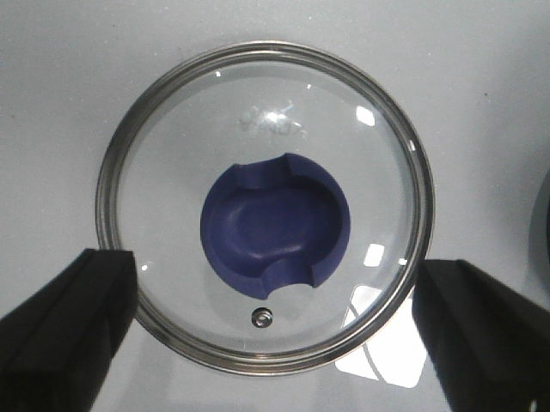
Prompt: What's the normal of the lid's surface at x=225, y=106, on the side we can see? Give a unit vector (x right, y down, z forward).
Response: [0.05, 0.10, -0.99]

